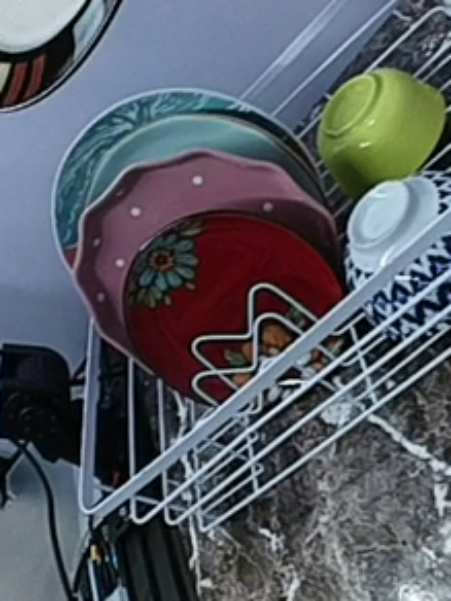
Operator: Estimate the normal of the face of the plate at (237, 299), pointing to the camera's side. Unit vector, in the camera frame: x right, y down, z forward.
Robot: x=-0.26, y=0.40, z=-0.88
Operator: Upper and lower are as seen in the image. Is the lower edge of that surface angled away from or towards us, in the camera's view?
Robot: away
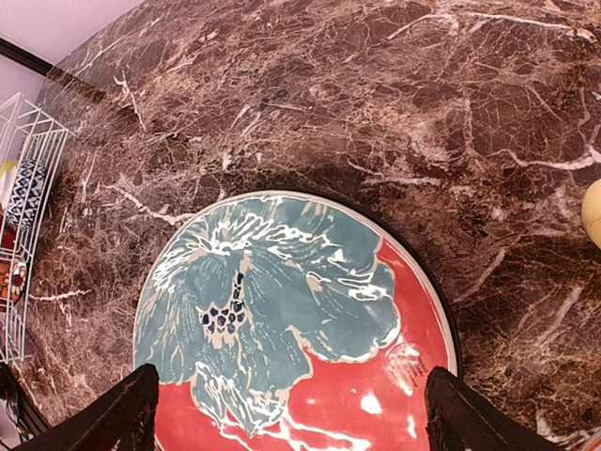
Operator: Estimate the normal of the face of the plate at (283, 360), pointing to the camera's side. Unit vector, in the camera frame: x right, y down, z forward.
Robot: x=-0.41, y=-0.17, z=-0.89
